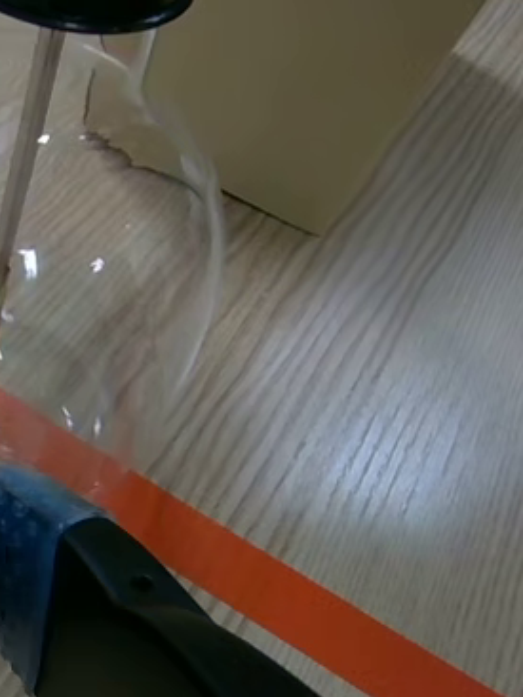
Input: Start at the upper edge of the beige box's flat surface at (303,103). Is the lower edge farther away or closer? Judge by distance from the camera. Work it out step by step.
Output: Normal (right, down, forward): x=-0.27, y=0.57, z=-0.78
Result: farther away
